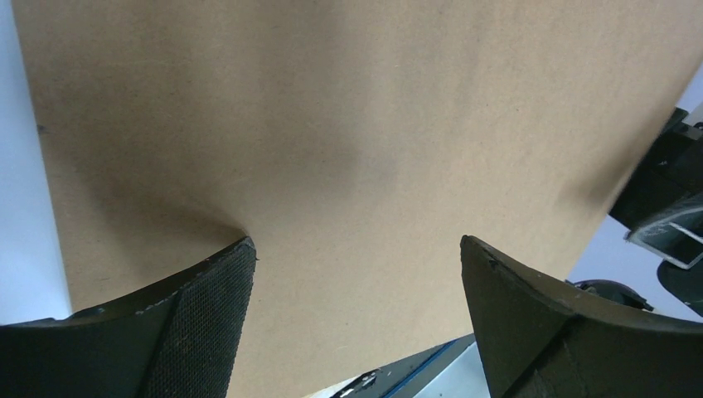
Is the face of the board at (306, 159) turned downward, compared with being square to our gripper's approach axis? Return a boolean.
False
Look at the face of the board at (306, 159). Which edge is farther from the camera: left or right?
The right edge
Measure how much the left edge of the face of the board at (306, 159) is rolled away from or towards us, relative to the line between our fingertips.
Towards us by 30°
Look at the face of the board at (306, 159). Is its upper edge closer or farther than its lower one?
Closer
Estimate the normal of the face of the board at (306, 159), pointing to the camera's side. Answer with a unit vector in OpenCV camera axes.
x=0.48, y=0.50, z=-0.72
